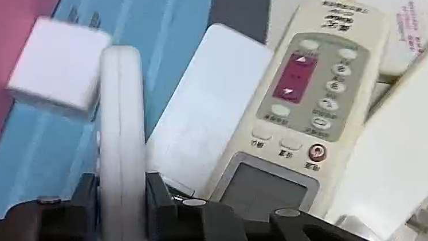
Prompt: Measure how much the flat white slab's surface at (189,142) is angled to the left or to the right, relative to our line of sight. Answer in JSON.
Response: {"direction": "right", "degrees": 1}

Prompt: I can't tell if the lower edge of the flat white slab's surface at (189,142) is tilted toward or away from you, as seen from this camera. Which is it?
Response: toward

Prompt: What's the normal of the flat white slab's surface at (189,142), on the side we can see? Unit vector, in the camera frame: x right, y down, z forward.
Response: [0.07, -0.28, -0.96]

